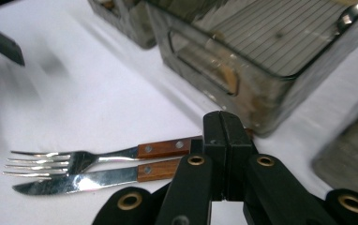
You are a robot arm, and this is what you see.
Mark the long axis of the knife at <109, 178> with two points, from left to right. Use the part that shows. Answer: <12, 193> and <180, 166>
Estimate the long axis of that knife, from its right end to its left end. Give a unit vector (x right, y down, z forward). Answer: x=-0.97, y=0.18, z=0.16
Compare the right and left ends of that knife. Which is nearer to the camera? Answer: right
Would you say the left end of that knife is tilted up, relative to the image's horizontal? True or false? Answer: false
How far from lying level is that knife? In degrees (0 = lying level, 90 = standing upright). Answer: 3 degrees
